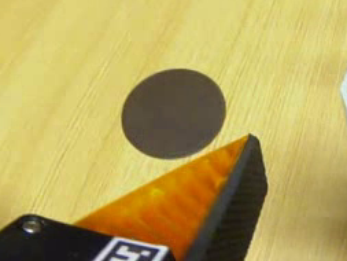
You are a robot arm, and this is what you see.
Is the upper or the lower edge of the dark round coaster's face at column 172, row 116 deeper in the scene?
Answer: upper
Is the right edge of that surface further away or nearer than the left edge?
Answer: nearer
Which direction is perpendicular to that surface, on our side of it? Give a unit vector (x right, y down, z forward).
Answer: [-0.38, -0.38, -0.84]
